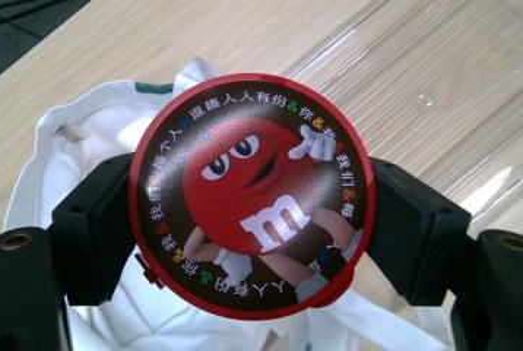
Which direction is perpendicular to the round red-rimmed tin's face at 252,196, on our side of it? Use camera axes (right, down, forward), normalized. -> x=0.09, y=-0.04, z=-0.99
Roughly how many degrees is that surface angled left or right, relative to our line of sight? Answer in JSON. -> {"direction": "right", "degrees": 4}
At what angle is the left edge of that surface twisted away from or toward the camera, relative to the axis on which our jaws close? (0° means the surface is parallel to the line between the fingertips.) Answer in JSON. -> {"direction": "away", "degrees": 1}
